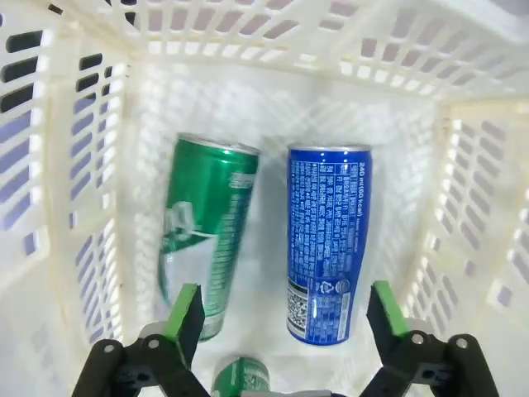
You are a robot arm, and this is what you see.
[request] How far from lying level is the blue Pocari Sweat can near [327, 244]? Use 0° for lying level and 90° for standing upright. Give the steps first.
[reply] Ends: lower [313, 344]; upper [336, 143]
Axis, upper to lower (right, down, forward): x=-0.05, y=0.98, z=0.19
Up: x=0.03, y=0.24, z=-0.97
Result: 3 degrees.
